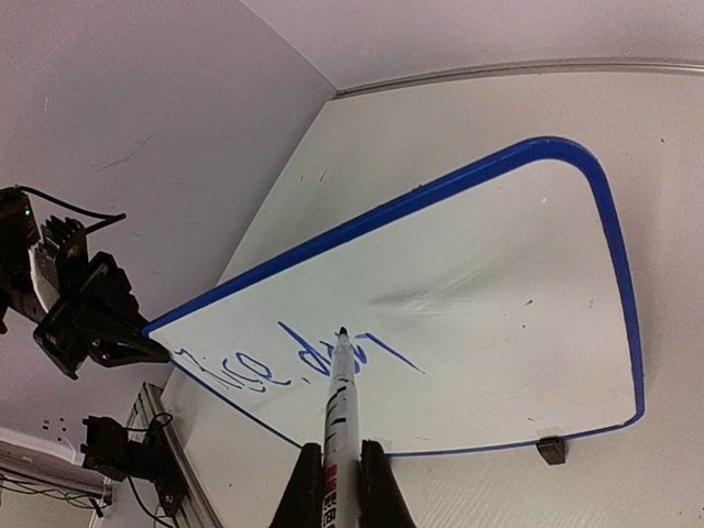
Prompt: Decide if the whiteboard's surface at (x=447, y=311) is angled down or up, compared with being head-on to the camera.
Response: down

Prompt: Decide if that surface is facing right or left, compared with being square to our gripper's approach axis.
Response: left

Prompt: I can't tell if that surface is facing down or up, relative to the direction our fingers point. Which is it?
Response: down

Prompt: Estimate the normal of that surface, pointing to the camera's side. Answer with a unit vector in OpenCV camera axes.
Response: x=-0.24, y=0.69, z=-0.69

